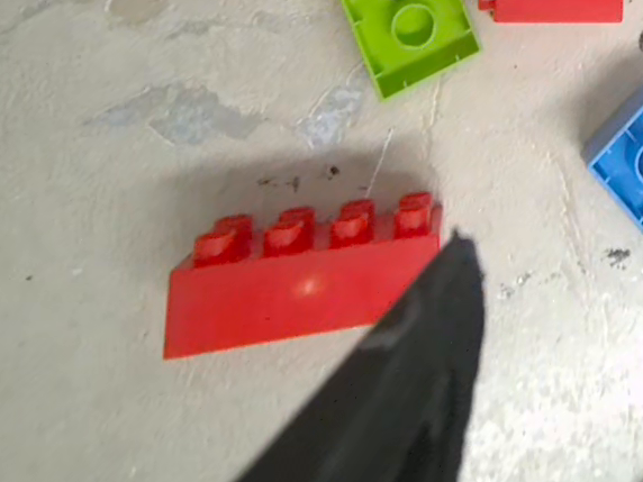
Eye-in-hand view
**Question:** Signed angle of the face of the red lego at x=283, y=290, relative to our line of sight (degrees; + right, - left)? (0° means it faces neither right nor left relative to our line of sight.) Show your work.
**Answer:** Normal (right, down, forward): [-0.14, 0.24, -0.96]
Result: -10

